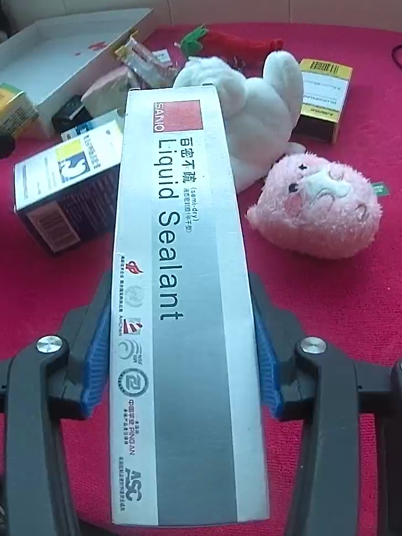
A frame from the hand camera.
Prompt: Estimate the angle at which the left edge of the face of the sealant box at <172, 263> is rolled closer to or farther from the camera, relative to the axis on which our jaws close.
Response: 2 deg farther

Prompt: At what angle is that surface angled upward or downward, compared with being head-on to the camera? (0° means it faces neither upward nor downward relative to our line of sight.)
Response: 26 deg up

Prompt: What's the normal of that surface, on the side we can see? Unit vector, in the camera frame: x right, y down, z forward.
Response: (0.02, -0.43, -0.90)

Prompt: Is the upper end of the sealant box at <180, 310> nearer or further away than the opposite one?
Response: further away

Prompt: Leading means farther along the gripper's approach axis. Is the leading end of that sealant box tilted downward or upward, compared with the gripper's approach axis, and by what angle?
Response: 36 deg up

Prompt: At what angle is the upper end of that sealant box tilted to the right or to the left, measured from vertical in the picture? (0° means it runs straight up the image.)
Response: 3 deg left

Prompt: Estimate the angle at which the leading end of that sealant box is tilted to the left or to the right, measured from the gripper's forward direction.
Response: 3 deg left

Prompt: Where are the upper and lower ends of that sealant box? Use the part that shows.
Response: <171, 87> and <191, 526>

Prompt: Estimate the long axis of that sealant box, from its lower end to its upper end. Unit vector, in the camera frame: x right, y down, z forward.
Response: (-0.07, -0.89, 0.44)

